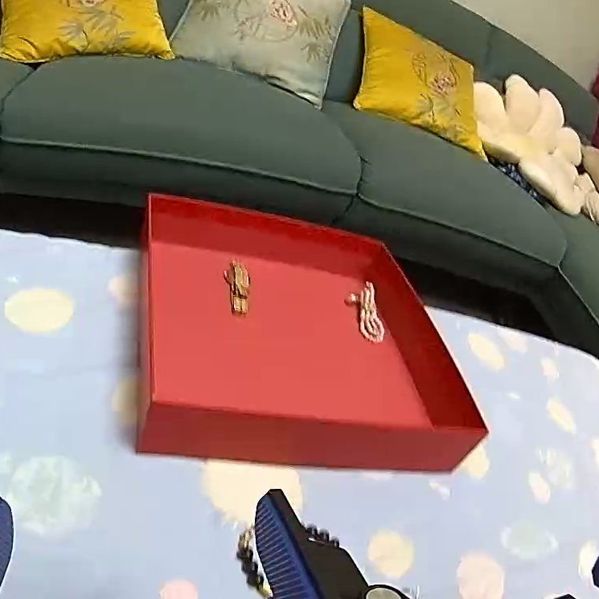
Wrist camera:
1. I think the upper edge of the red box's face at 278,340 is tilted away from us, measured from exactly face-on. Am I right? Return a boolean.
true
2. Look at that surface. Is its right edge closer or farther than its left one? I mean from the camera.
farther
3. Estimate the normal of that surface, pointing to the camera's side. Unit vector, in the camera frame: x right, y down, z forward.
(0.36, -0.76, -0.54)
